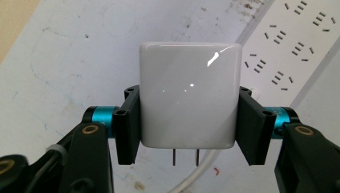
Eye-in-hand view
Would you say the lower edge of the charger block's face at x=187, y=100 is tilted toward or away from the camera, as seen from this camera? away
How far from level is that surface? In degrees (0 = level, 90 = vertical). 9 degrees
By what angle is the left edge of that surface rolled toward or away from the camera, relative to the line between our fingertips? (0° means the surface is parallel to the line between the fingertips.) 2 degrees away
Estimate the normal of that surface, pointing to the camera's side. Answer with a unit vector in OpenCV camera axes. [-0.03, 0.15, -0.99]
